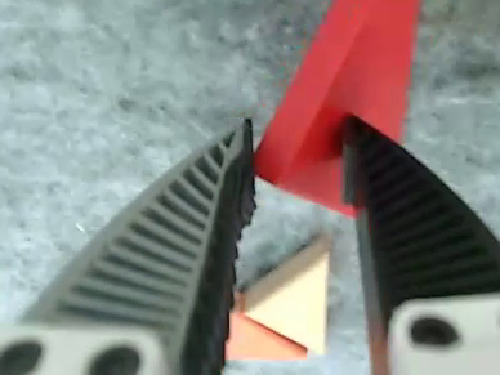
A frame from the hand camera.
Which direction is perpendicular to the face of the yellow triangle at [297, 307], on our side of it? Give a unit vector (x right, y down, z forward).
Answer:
[0.06, 0.71, -0.71]
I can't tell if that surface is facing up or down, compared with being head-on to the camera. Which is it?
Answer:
Down.
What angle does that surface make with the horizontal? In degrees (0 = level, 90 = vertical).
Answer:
3°.
